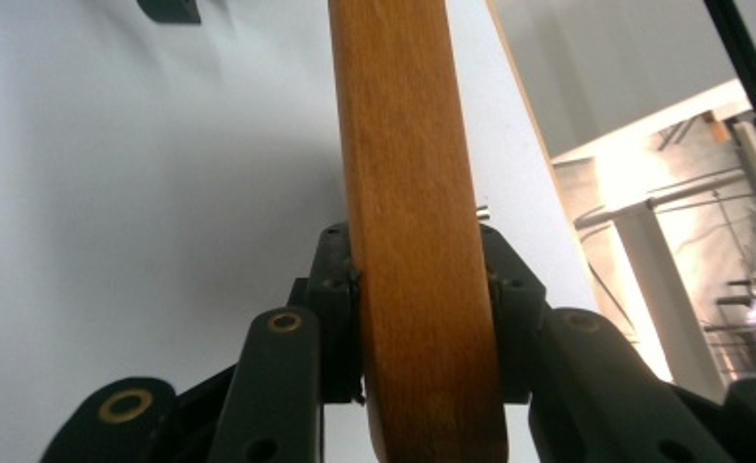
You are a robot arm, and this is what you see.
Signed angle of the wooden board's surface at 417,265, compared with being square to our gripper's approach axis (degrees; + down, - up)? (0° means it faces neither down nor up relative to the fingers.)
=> -27
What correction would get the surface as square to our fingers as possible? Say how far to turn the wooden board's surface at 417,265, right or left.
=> turn it 4° left
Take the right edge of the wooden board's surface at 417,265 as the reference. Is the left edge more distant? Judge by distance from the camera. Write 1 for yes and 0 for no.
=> 0
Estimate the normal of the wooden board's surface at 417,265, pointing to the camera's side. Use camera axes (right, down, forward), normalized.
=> [0.08, -0.16, -0.98]
